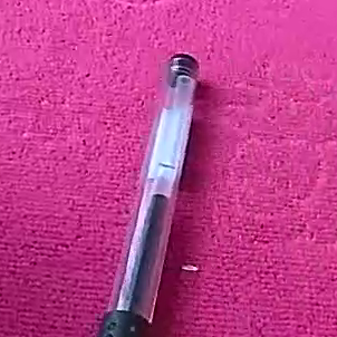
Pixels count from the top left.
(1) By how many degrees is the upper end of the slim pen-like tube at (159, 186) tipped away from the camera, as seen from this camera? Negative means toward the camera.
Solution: 43
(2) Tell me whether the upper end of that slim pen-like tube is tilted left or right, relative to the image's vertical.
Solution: right
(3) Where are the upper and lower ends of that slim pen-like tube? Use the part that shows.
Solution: (186, 54) and (131, 317)
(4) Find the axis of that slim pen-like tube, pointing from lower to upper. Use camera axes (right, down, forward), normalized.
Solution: [0.14, -0.72, 0.68]
